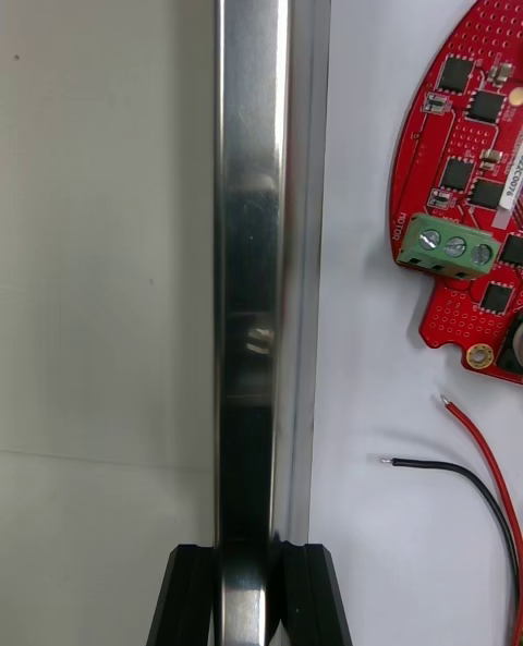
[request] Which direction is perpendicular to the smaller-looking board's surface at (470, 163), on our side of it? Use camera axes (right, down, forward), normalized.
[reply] [-0.09, 0.17, -0.98]
